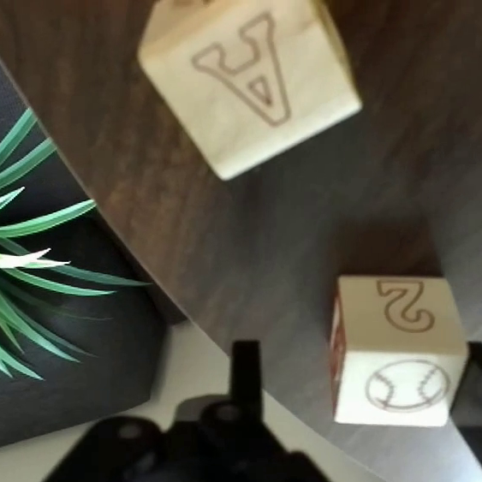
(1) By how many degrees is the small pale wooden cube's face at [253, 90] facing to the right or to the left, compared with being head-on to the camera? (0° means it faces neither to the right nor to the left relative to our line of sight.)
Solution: To the left by 2°
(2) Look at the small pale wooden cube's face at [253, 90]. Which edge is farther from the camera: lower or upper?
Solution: The lower edge
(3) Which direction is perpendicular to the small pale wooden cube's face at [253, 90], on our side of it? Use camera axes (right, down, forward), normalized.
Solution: [-0.05, 0.60, -0.80]
